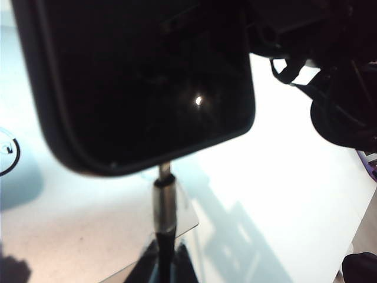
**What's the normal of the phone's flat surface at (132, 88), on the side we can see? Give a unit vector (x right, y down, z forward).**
[0.74, -0.11, -0.66]

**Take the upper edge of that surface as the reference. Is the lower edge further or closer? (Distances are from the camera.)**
Closer

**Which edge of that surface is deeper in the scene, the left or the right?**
Right

